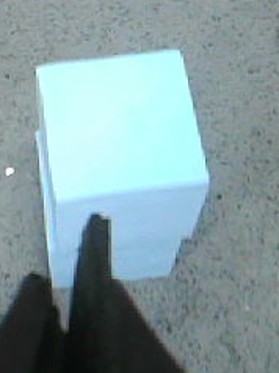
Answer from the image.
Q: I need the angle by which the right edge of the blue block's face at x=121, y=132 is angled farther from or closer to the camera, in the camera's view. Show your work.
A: Normal (right, down, forward): (0.06, -0.40, -0.91)
Result: farther from the camera by 3 degrees
